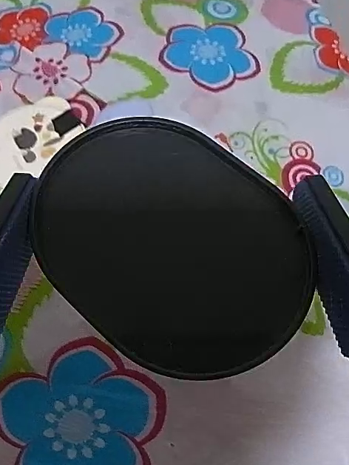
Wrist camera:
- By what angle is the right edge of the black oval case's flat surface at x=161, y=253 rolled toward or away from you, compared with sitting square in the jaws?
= 4° toward
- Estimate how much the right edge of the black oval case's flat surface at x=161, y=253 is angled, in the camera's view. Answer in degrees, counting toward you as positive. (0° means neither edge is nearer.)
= 4
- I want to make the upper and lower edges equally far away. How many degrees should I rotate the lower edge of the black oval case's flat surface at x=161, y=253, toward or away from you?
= turn it 17° away from me
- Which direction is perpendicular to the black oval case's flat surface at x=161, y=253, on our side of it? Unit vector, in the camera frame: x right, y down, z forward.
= (-0.05, -0.33, -0.94)
